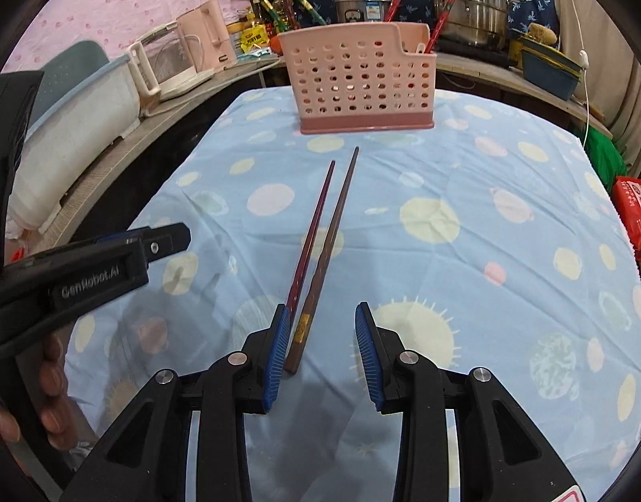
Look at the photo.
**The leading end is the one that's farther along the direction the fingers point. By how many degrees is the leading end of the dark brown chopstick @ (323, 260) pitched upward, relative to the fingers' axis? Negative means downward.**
41

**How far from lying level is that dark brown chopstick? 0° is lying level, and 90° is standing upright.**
1°

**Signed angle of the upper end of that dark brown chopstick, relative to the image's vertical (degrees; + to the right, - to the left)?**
17

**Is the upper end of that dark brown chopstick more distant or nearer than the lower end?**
More distant

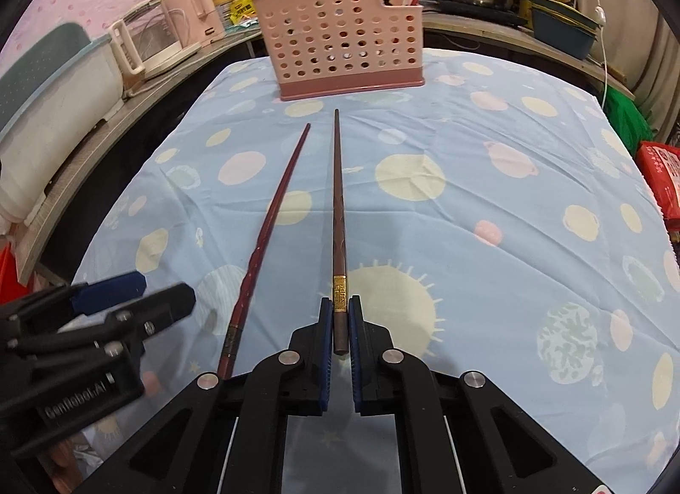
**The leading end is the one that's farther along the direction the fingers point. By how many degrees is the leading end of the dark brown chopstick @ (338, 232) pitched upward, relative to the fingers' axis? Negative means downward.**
36

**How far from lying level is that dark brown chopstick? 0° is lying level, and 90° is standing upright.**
6°

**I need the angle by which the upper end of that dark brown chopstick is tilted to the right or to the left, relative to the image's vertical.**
1° left

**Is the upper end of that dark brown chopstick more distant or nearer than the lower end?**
More distant

